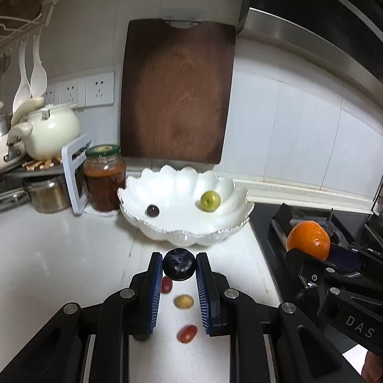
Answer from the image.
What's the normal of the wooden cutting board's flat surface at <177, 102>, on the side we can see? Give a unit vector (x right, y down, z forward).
(0.02, 0.44, -0.90)
